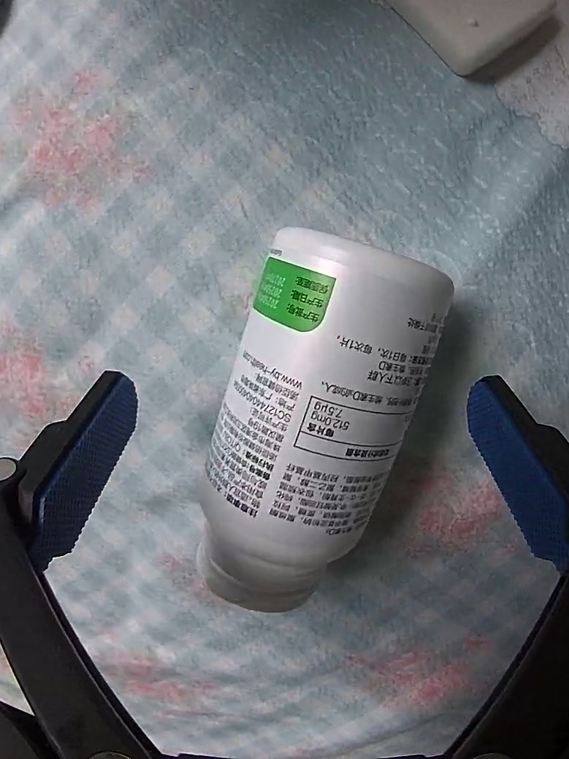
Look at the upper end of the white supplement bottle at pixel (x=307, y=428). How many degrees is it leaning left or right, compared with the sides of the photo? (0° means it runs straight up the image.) Right by 19°.
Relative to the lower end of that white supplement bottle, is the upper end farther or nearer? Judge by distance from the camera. Nearer.
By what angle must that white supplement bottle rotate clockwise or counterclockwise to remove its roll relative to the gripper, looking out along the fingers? Turn it counterclockwise by 17°.
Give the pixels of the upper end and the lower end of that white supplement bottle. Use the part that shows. (x=366, y=245) and (x=243, y=606)
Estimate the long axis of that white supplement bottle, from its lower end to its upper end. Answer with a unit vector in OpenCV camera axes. x=0.29, y=-0.92, z=-0.26
